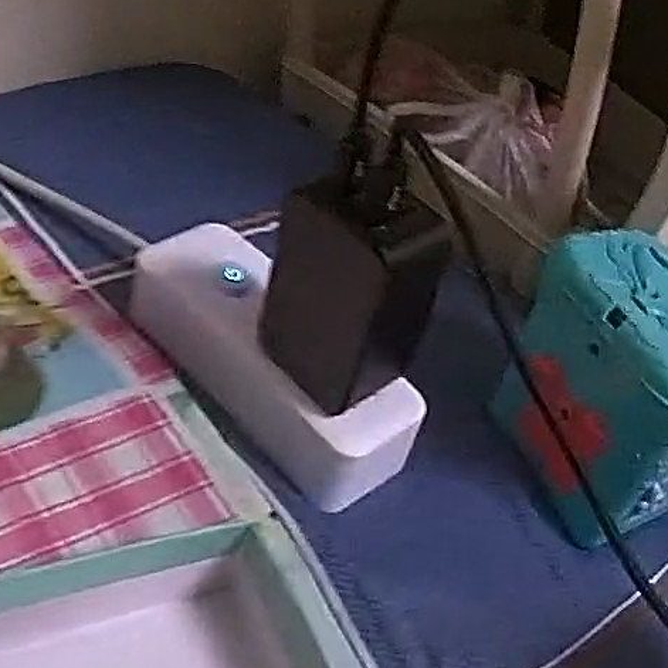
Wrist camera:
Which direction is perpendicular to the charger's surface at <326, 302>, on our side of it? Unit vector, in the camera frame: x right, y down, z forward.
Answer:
[-0.63, 0.37, -0.68]
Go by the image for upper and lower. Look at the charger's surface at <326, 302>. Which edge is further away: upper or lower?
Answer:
lower
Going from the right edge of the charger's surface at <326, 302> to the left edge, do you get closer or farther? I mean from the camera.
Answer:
farther
